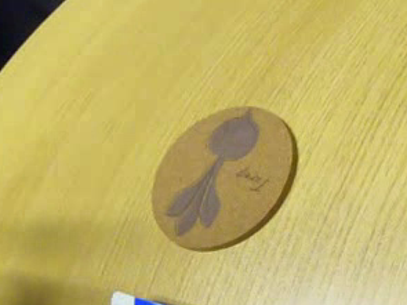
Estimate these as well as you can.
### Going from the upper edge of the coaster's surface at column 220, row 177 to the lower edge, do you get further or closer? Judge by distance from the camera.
closer

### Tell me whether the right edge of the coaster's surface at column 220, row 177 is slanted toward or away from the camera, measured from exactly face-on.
toward

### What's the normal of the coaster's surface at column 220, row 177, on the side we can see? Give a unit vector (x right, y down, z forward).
[-0.54, -0.47, -0.70]

